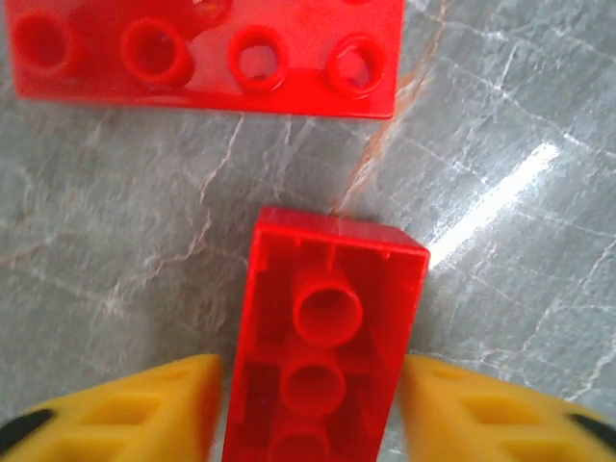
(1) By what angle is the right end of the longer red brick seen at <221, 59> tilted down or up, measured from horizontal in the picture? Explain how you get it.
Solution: Ends: right <399, 67>; left <4, 50>
Result: 2 degrees down.
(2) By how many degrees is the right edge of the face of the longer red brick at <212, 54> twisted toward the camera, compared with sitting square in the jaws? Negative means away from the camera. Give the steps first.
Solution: Normal (right, down, forward): x=0.07, y=0.25, z=-0.97
Line between the fingertips: x=1.00, y=-0.02, z=-0.01
Result: -5
